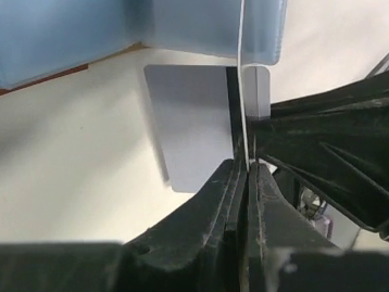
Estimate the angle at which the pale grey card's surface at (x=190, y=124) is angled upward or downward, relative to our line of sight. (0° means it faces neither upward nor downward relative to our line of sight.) Down by 43 deg.
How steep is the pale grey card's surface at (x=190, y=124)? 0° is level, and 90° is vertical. 72 deg.
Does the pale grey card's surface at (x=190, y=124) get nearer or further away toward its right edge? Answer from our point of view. Nearer.
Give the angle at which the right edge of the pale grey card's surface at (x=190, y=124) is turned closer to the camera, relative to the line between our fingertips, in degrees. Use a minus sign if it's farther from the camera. 12
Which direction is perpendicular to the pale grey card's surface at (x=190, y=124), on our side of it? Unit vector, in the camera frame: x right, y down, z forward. x=-0.33, y=0.67, z=-0.66
